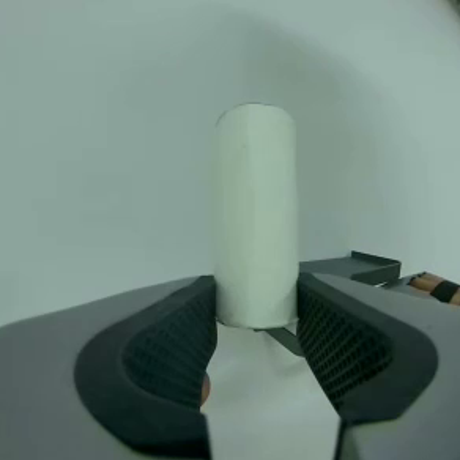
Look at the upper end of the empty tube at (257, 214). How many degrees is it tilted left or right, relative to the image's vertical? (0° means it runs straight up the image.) left by 1°
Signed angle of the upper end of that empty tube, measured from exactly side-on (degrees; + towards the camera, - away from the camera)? 0
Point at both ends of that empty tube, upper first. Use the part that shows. (255, 104) and (258, 330)
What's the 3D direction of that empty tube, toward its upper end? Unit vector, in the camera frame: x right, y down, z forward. [0.00, -1.00, -0.06]
